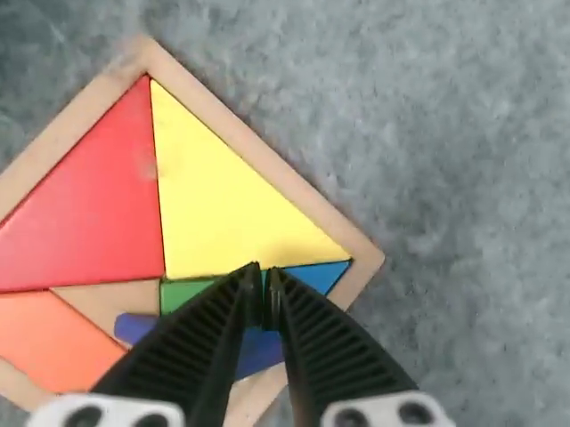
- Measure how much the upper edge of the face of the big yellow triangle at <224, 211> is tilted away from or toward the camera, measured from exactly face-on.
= toward the camera by 2 degrees
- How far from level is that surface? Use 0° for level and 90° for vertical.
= 1 degree
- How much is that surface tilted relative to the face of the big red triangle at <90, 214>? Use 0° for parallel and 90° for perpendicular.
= 2 degrees
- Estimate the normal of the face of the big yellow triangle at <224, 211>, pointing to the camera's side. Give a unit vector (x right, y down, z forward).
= [0.23, 0.04, -0.97]
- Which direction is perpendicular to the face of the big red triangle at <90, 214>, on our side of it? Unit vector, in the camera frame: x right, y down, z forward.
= [0.19, 0.03, -0.98]
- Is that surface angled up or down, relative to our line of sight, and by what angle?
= down by 2 degrees
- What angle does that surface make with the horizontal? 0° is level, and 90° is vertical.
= 2 degrees
